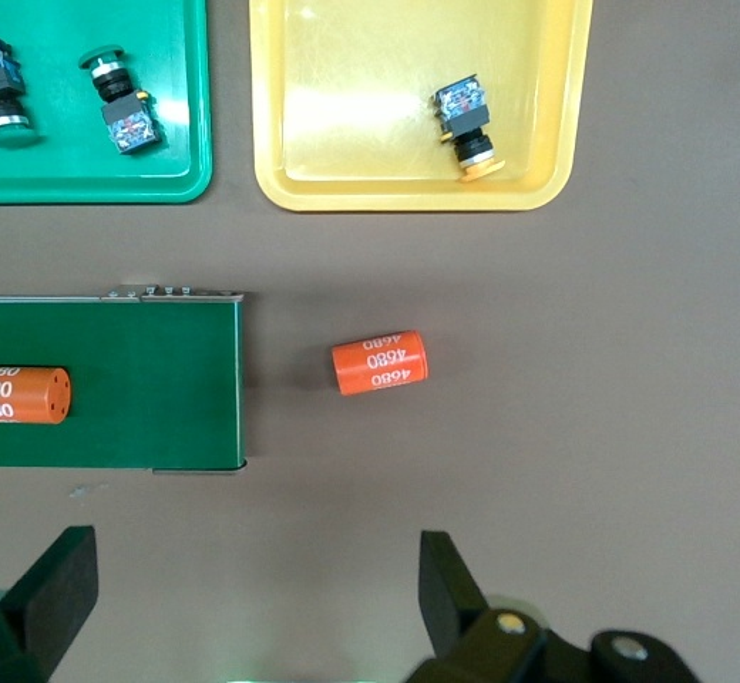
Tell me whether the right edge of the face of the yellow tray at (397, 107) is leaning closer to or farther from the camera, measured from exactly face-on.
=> farther
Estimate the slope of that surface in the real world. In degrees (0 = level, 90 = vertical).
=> 0°
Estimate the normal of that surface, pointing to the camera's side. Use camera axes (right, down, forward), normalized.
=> x=0.12, y=0.28, z=-0.95
